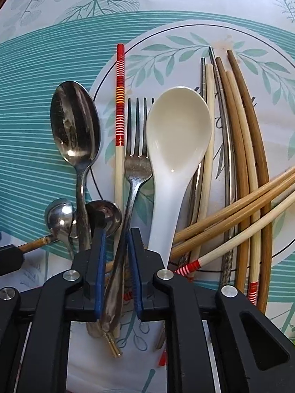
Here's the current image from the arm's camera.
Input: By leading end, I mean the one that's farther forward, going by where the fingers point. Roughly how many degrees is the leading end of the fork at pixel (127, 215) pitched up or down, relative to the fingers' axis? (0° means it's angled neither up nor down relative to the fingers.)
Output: 65° up
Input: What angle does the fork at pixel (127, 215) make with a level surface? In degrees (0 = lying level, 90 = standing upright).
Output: 10°
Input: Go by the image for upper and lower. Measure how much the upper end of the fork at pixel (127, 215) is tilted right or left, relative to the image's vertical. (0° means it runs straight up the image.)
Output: 9° right
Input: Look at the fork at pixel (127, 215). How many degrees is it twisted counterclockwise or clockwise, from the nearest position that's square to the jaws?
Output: 10° clockwise
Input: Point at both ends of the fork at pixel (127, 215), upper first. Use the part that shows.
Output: (143, 97) and (107, 332)
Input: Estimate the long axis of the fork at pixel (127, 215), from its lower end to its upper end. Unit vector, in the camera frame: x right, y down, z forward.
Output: x=0.13, y=-0.98, z=0.14
